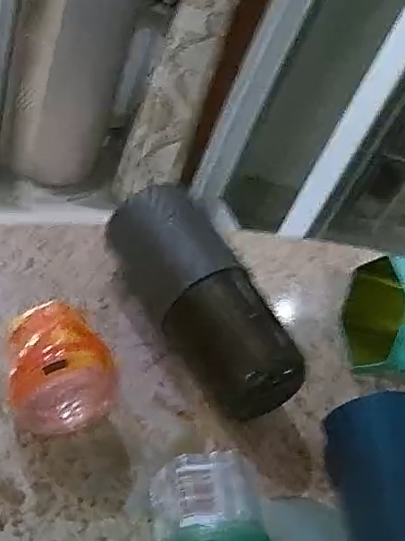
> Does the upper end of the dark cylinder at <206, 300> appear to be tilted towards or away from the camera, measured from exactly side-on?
away
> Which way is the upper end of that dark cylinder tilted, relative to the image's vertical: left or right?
left
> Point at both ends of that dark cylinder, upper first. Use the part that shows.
<133, 193> and <274, 410>
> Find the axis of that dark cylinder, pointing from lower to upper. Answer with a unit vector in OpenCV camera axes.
(-0.49, -0.75, 0.44)
